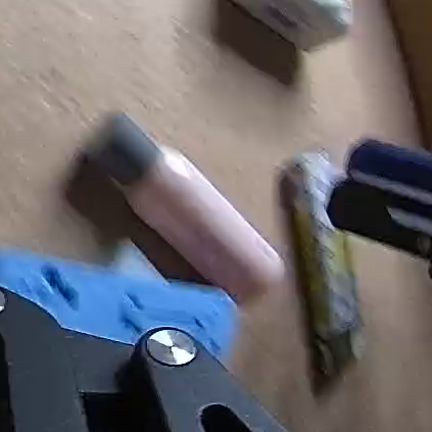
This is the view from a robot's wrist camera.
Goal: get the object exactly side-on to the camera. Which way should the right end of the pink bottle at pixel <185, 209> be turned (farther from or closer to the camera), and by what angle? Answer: turn it 25 deg closer to the camera
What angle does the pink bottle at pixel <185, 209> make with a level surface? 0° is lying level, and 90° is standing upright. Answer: 4 deg
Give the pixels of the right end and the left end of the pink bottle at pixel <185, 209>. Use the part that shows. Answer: <269, 292> and <98, 126>
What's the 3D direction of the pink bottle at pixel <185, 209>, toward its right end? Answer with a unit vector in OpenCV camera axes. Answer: [0.65, 0.61, 0.45]
